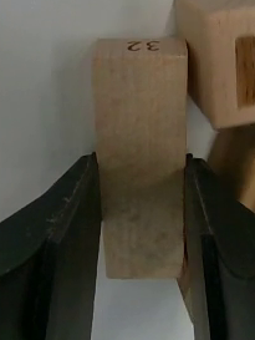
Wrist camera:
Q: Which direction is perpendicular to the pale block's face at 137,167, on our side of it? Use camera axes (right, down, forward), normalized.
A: (0.00, 0.54, -0.84)
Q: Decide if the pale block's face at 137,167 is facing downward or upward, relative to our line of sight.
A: Downward.
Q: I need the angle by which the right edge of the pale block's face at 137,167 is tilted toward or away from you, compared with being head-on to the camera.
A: 1 degree away from me.
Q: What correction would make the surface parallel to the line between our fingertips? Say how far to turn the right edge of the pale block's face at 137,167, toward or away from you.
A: Turn it 3 degrees toward me.
